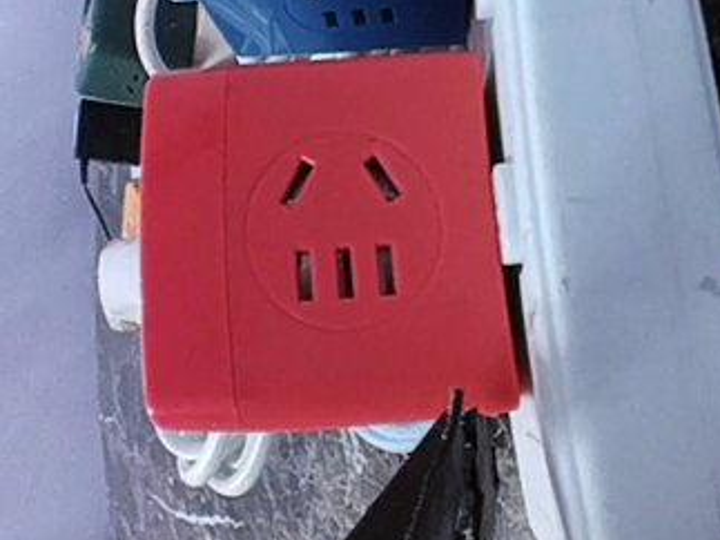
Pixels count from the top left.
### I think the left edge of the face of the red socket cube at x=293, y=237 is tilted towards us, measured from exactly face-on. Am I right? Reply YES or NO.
NO

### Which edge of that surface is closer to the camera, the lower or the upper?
lower

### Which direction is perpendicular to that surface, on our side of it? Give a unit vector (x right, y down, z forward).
x=-0.13, y=-0.14, z=-0.98

